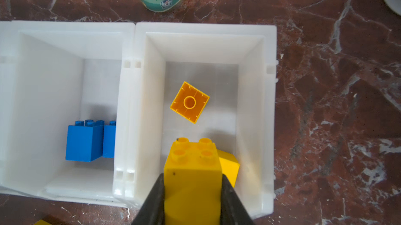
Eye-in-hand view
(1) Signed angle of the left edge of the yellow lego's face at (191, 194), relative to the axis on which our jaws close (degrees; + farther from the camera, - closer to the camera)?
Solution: 2
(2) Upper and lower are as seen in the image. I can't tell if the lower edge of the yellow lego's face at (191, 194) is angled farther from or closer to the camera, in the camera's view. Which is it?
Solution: farther
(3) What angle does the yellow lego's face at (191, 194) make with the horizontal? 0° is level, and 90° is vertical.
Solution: 9°
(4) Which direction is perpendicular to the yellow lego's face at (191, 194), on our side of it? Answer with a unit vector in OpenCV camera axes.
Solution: (0.05, 0.19, -0.98)
